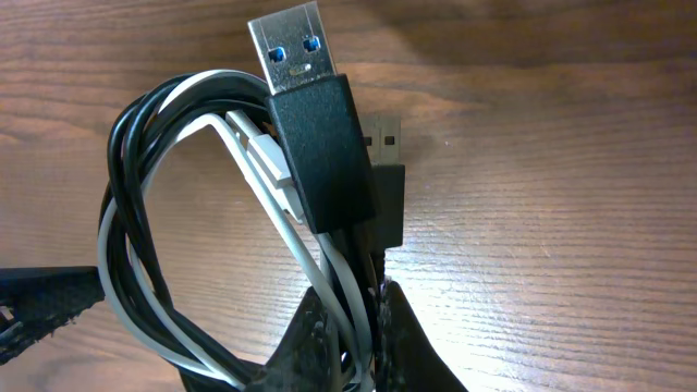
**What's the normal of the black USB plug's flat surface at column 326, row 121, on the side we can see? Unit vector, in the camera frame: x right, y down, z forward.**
x=0.01, y=0.10, z=-1.00

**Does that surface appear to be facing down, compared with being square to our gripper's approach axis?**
No

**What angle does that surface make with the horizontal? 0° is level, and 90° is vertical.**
17 degrees

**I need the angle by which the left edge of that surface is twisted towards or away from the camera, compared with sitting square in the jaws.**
1 degree towards

